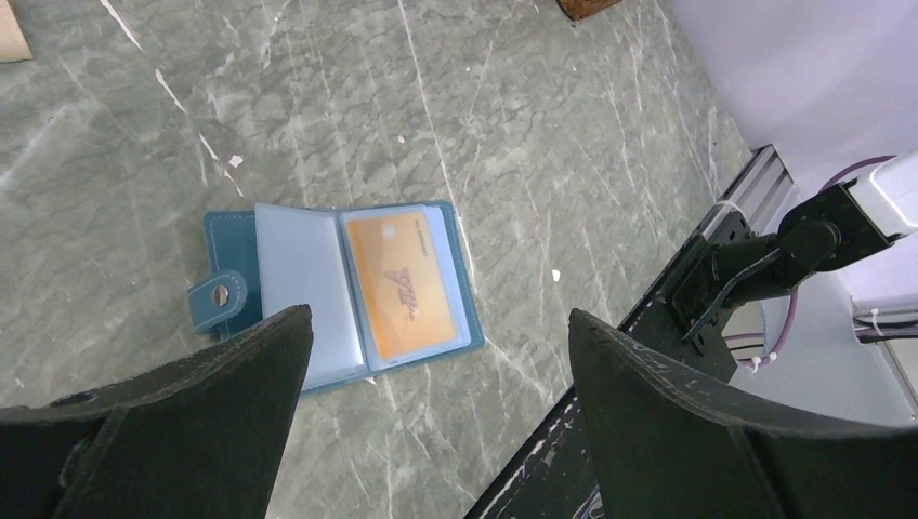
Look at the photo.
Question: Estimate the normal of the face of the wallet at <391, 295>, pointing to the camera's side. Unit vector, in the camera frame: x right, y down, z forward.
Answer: [0.51, -0.22, -0.83]

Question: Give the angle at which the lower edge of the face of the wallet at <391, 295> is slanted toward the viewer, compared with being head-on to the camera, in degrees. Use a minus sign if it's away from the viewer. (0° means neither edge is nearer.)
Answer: 10

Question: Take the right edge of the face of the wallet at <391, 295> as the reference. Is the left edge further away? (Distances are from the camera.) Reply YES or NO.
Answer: NO

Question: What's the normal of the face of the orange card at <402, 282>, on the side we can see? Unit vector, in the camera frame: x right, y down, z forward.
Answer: [0.50, -0.23, -0.84]

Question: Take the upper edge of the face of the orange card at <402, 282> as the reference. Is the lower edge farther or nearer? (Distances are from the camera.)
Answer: Nearer.

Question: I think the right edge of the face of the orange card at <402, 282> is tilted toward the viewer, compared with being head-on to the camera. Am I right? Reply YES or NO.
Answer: NO

